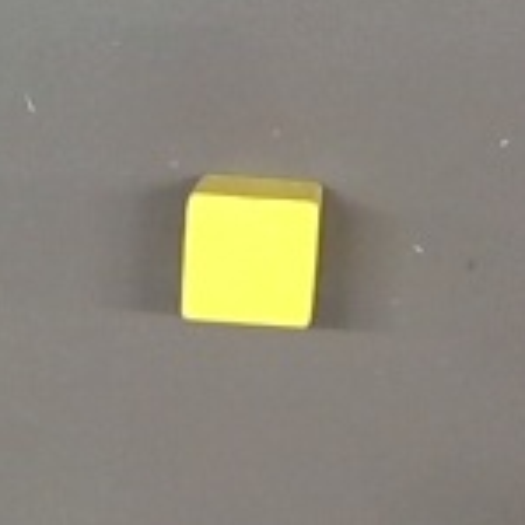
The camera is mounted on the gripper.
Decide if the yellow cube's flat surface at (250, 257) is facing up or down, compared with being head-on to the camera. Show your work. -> Normal (right, down, forward): x=-0.06, y=0.18, z=-0.98
Result: Down.
